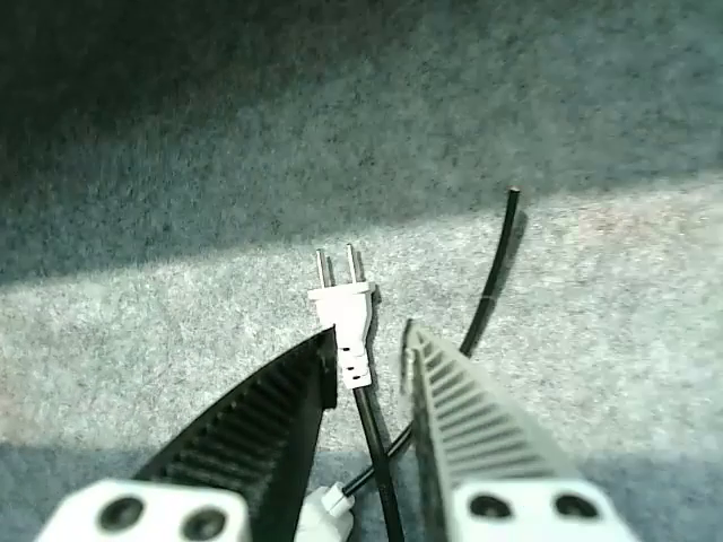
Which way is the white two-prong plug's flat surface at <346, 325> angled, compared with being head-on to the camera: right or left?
Left
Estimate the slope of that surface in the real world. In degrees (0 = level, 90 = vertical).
2°
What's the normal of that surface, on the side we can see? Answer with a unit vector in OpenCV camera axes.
[-0.28, -0.02, -0.96]
